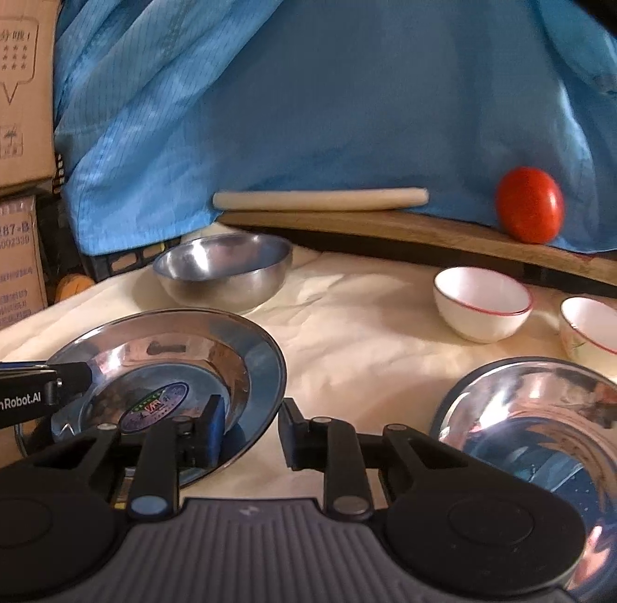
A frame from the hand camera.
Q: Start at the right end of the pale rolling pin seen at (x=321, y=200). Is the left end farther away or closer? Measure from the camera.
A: Farther away.
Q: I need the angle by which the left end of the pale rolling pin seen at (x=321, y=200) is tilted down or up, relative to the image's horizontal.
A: 1° down.
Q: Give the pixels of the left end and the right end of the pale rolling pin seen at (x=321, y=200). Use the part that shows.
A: (x=213, y=206) and (x=428, y=202)
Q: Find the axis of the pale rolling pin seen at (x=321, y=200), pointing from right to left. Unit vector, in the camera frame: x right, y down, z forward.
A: (-0.98, -0.05, 0.21)
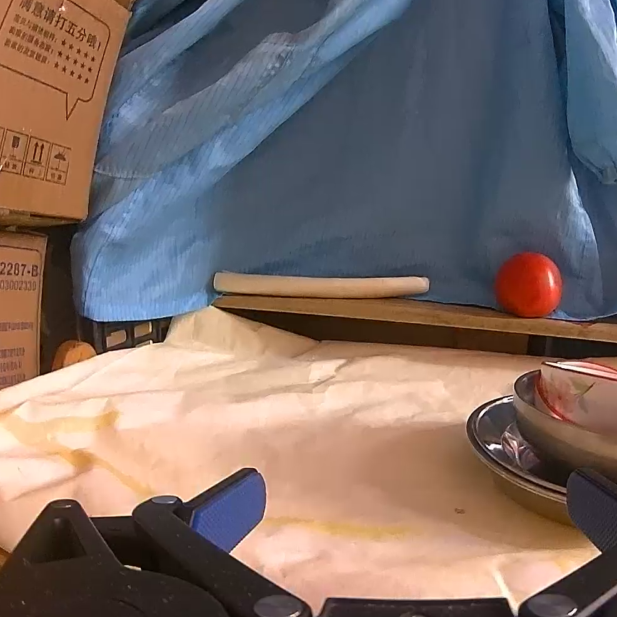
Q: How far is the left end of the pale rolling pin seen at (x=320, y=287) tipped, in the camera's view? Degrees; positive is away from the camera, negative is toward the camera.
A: 1
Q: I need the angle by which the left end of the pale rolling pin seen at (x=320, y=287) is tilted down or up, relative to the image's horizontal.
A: 1° up.
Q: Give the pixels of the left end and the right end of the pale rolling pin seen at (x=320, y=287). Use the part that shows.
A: (x=213, y=286) and (x=428, y=290)
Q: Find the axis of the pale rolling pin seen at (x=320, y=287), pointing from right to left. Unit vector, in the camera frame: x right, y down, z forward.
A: (-1.00, -0.02, 0.05)
